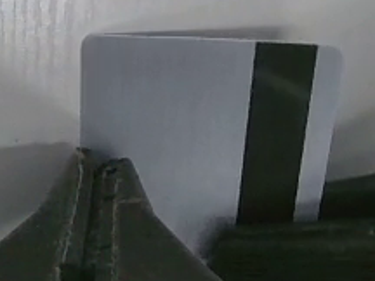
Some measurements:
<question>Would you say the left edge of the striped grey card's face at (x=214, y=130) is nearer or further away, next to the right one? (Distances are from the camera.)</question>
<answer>nearer</answer>
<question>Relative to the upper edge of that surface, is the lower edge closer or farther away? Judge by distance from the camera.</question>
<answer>farther away</answer>
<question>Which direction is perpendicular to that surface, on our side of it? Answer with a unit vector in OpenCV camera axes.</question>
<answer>(0.14, 0.41, -0.90)</answer>
